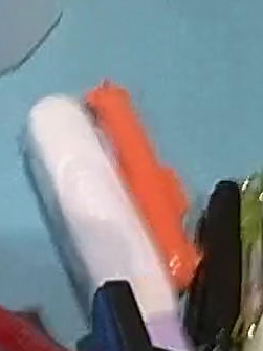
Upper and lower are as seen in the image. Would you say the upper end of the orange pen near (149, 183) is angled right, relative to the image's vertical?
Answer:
no
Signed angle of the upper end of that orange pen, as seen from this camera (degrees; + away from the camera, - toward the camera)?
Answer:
33
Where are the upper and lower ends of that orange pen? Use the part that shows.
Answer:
(102, 81) and (194, 286)
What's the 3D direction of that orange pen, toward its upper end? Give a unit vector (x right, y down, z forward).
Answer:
[-0.34, -0.76, 0.55]
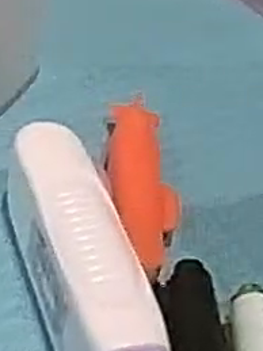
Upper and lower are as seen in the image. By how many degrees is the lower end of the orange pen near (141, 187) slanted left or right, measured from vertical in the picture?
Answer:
11° right
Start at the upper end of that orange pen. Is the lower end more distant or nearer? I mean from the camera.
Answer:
nearer
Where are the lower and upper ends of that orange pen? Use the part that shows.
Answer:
(156, 277) and (123, 97)
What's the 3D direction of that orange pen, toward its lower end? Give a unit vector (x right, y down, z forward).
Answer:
[0.11, 0.66, -0.75]
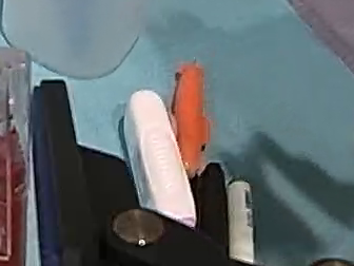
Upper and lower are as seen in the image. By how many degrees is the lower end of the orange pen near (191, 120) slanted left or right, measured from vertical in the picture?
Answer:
4° right
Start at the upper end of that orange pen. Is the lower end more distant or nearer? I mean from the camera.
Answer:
nearer
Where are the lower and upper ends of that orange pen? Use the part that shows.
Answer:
(194, 176) and (187, 63)
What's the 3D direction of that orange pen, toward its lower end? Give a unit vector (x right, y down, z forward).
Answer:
[0.04, 0.80, -0.60]
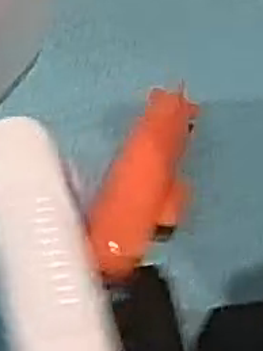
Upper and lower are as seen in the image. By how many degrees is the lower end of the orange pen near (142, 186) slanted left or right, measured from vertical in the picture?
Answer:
21° left
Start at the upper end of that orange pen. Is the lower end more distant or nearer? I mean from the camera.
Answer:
nearer
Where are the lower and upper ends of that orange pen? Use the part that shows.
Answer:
(104, 283) and (177, 88)
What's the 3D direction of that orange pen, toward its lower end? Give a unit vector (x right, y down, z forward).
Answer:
[-0.26, 0.65, -0.71]
